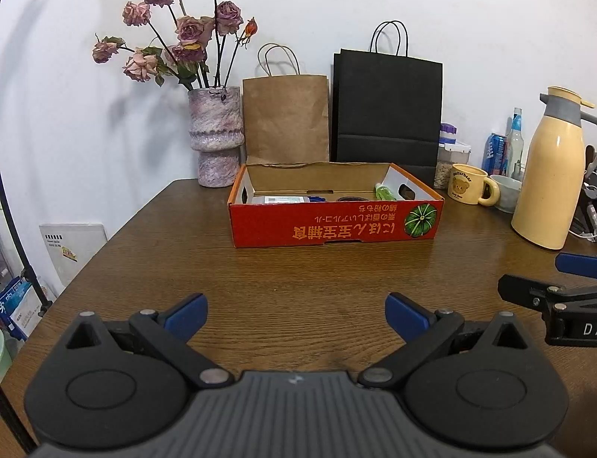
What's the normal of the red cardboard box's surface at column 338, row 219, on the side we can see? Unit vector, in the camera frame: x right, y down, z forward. [0.09, 0.51, -0.86]
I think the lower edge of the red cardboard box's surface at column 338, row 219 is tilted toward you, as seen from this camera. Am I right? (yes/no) no
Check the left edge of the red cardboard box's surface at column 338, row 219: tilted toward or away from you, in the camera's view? toward
